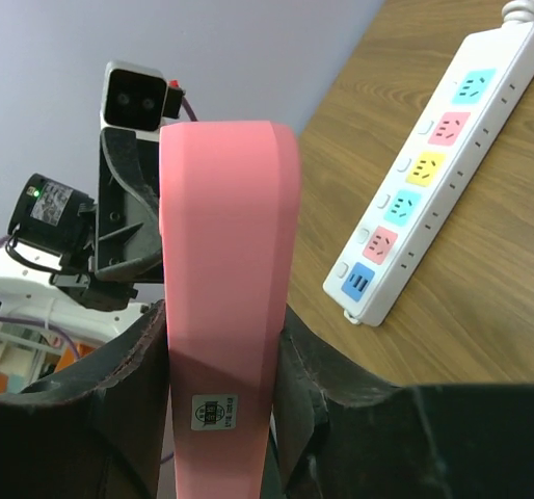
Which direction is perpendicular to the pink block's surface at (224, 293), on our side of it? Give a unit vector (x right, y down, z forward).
x=0.09, y=0.46, z=-0.88
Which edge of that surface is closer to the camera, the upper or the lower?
Upper.
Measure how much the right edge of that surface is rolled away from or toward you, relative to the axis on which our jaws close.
Away by 1 degree.
